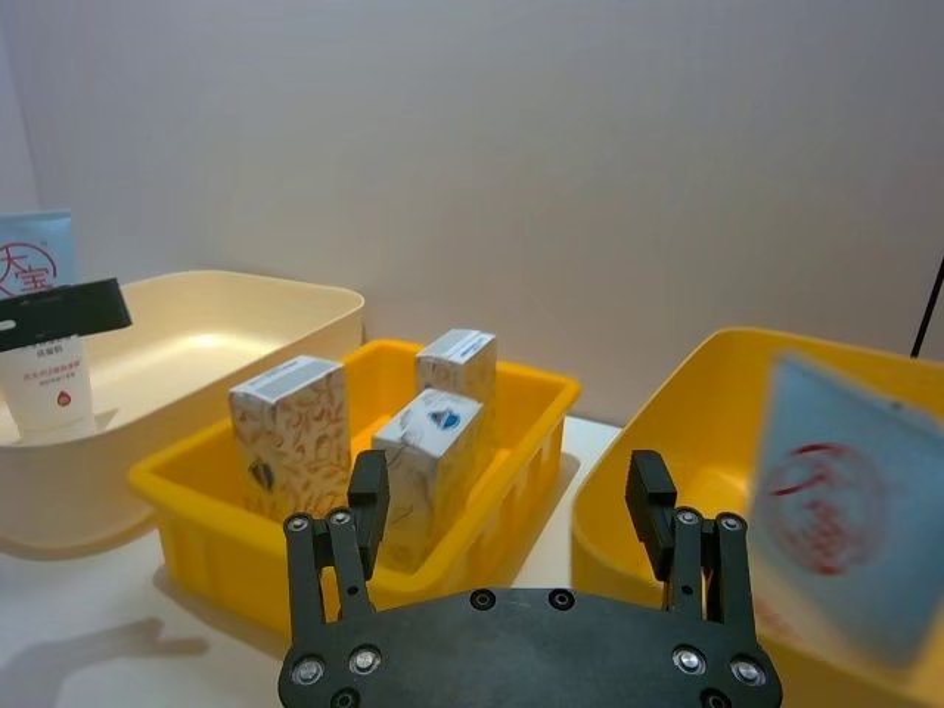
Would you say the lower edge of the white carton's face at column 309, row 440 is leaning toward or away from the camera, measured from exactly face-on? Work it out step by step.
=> Normal (right, down, forward): (0.90, 0.15, -0.41)
Result: away
